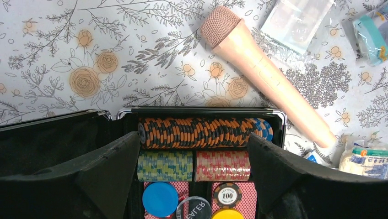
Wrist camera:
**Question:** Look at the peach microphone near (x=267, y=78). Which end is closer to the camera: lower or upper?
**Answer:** the upper end

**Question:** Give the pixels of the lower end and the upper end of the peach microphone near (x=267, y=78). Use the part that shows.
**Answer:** (x=331, y=146) and (x=208, y=15)

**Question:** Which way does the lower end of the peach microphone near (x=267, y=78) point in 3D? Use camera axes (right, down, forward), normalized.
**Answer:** [0.73, 0.63, 0.25]

